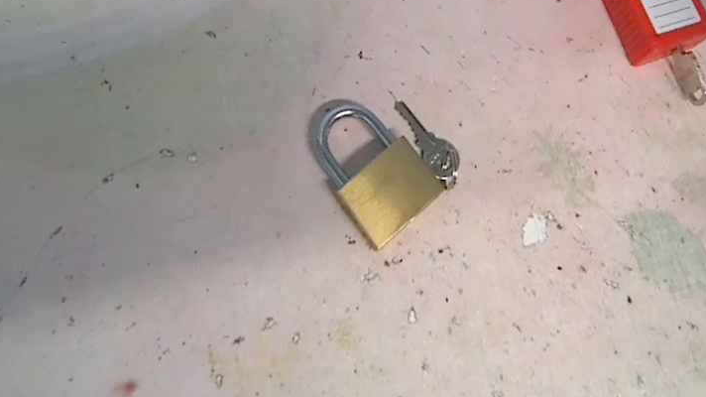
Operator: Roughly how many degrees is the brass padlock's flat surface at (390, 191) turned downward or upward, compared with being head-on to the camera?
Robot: upward by 11°
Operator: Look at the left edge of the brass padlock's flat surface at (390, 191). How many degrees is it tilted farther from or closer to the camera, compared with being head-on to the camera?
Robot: closer to the camera by 12°
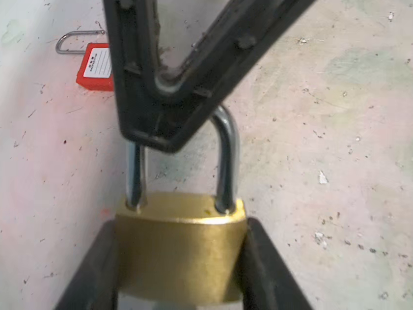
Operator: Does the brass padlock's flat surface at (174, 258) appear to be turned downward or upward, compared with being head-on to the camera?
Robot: downward
